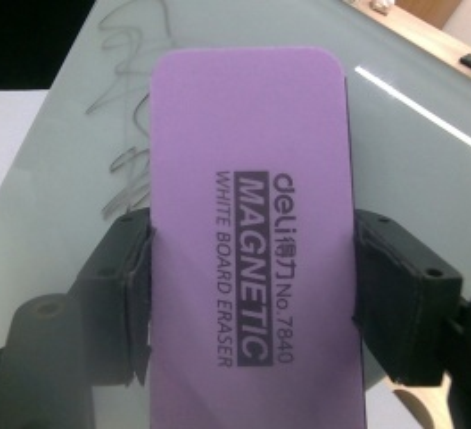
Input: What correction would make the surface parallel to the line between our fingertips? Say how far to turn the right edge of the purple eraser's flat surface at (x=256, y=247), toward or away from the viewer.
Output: turn it 4° away from the viewer
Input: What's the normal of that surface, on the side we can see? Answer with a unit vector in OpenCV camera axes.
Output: x=-0.01, y=-0.07, z=-1.00
